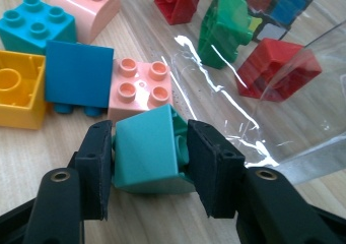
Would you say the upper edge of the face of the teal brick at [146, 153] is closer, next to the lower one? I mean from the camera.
No
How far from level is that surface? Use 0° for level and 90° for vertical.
40°
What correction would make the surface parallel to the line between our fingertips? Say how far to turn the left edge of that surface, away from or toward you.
Turn it 32° toward me
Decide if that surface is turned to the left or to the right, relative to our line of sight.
Left
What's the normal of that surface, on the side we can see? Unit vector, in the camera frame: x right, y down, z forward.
x=-0.37, y=-0.32, z=-0.87
